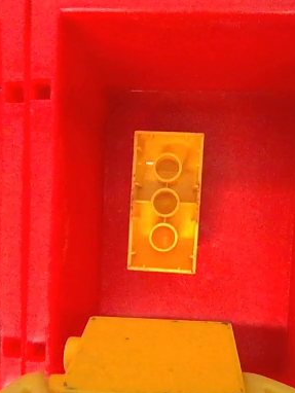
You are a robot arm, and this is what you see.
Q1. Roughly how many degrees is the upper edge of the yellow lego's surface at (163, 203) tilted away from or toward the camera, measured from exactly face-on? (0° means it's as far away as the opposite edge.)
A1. 1 degree away

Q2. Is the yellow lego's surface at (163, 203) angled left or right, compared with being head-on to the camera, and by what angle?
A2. 4 degrees left

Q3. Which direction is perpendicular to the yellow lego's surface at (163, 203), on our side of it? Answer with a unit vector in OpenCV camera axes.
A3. [-0.10, -0.04, -0.99]

